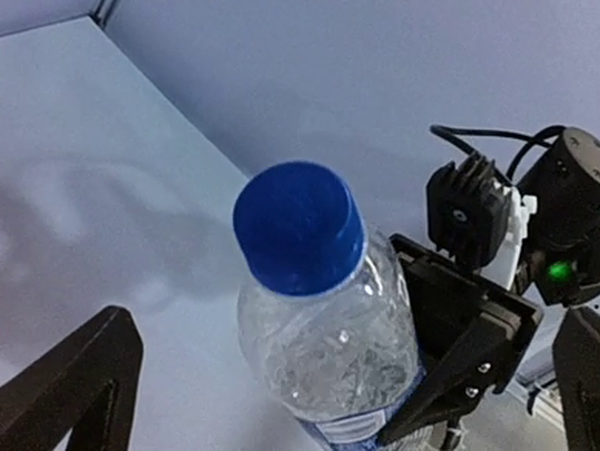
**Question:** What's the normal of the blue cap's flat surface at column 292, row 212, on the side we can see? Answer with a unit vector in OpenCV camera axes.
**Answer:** (-0.15, -0.34, -0.93)

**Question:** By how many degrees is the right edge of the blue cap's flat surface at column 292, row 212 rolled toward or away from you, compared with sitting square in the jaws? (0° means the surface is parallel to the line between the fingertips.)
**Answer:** 4° toward me.

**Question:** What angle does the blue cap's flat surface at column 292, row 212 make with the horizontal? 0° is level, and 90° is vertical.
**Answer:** 47°.

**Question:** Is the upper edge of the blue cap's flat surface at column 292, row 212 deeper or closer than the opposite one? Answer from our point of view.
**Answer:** Deeper.

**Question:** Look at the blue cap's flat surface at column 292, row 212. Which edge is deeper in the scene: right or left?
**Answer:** The left edge.

